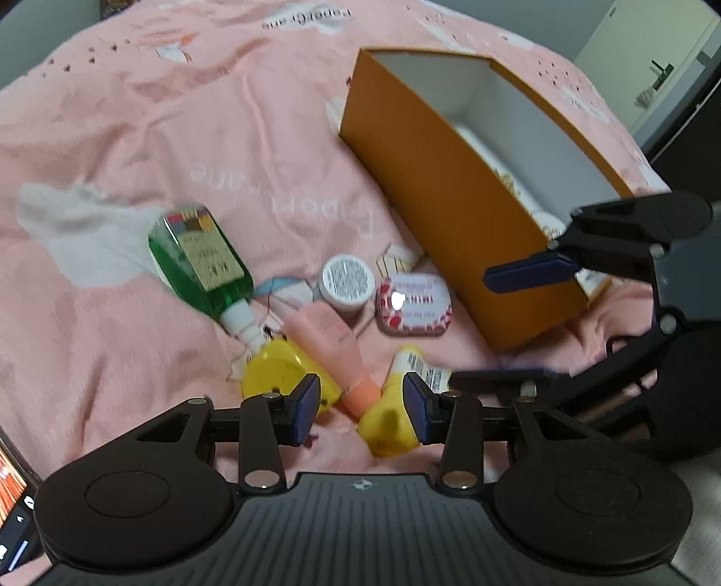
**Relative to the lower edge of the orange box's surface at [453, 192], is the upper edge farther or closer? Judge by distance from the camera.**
closer

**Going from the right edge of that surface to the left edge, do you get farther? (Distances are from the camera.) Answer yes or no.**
yes

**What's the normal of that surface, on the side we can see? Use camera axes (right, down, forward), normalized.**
(-0.83, 0.37, -0.41)

